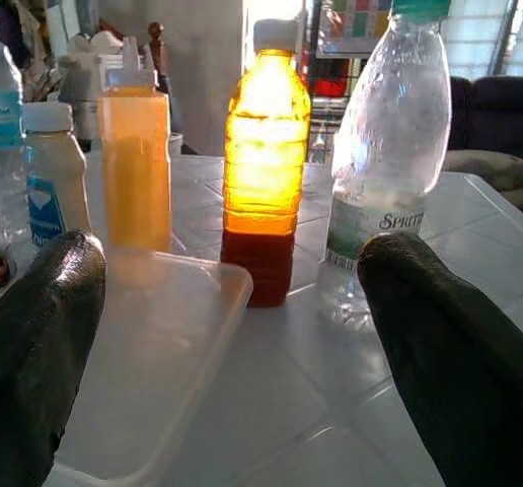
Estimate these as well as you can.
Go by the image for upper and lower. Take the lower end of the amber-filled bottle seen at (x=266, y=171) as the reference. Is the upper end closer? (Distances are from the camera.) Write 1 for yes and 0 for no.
1
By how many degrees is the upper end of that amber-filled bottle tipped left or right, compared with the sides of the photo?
Right by 5 deg
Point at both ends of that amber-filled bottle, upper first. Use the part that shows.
(x=280, y=19) and (x=253, y=306)
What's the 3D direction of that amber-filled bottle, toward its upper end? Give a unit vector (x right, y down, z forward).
(0.09, -0.95, -0.31)
